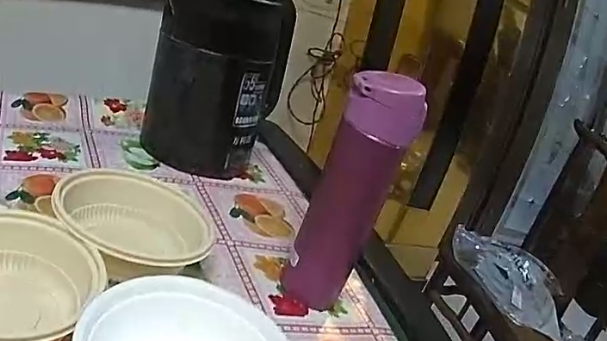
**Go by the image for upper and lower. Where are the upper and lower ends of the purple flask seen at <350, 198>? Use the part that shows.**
<398, 71> and <290, 322>

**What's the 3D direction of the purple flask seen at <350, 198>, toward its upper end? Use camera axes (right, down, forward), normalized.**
(0.36, -0.87, -0.34)

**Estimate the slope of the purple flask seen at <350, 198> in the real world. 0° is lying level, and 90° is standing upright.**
88 degrees

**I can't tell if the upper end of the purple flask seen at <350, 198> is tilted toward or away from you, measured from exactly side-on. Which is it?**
Toward me

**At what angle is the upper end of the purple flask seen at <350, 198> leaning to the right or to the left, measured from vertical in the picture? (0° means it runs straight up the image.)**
To the right by 23 degrees

